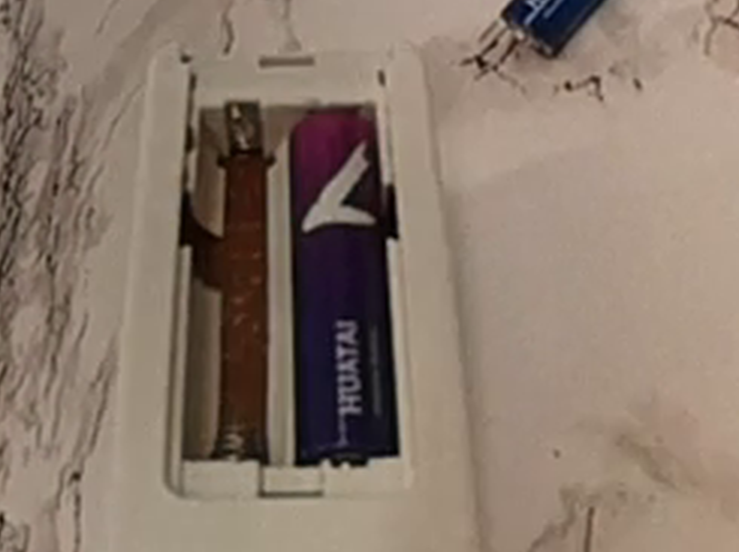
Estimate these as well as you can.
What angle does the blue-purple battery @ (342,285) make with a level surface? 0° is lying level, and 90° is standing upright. 0 degrees
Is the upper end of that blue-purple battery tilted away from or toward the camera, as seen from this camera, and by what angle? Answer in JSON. {"direction": "away", "degrees": 30}
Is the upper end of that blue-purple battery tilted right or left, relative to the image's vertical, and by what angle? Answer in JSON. {"direction": "left", "degrees": 1}
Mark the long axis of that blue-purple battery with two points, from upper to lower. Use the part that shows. (337,109) and (346,462)
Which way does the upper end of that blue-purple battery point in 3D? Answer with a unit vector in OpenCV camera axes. [-0.04, -0.87, 0.50]
